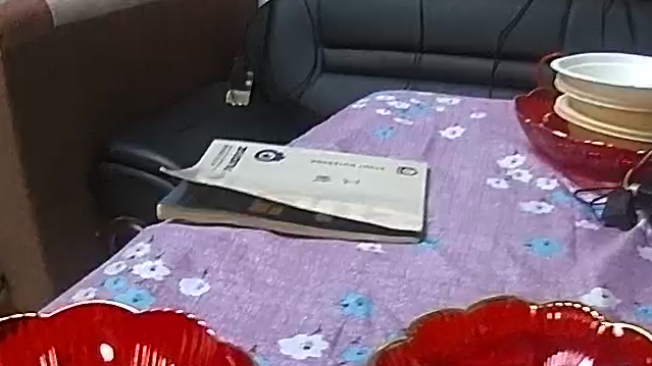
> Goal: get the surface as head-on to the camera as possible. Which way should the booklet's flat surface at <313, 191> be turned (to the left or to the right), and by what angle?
Turn it 4 deg left
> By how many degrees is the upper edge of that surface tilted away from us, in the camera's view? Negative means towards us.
66
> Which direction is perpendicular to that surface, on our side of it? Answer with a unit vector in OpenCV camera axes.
x=0.03, y=-0.92, z=-0.40
